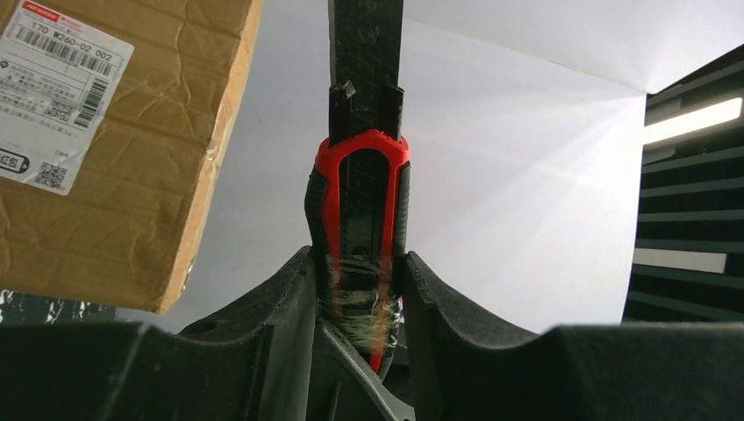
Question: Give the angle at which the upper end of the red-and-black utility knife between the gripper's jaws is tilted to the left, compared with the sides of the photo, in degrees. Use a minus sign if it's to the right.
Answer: 0

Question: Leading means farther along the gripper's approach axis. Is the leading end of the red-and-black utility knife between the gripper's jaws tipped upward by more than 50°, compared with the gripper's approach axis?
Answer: Yes.

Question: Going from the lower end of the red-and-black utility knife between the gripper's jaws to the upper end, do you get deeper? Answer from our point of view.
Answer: No.

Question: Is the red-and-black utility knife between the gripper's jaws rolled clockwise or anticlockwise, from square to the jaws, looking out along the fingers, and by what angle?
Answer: 0°.

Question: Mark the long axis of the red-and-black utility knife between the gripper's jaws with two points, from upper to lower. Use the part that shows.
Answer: (360, 0) and (363, 375)

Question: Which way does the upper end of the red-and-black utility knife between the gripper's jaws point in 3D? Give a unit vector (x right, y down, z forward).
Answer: [0.00, -0.90, -0.43]

